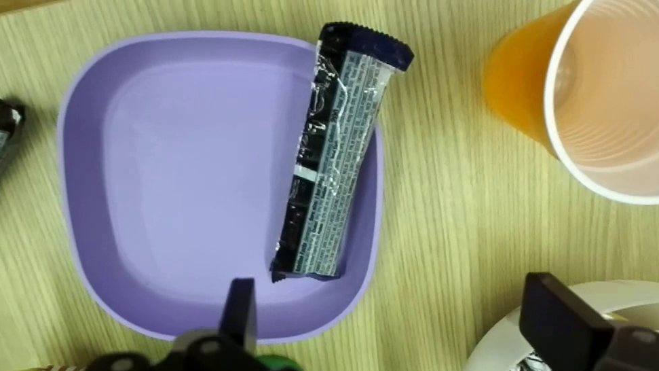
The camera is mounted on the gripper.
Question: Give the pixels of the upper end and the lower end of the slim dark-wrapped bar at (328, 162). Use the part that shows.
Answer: (358, 25) and (300, 288)

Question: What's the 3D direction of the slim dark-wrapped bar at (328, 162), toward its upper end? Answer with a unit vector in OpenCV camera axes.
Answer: (0.20, -0.89, -0.40)

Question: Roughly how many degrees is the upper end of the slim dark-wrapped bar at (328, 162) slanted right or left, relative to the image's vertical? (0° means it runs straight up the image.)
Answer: 12° right

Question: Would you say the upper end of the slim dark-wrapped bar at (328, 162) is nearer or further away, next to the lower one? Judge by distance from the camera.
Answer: nearer

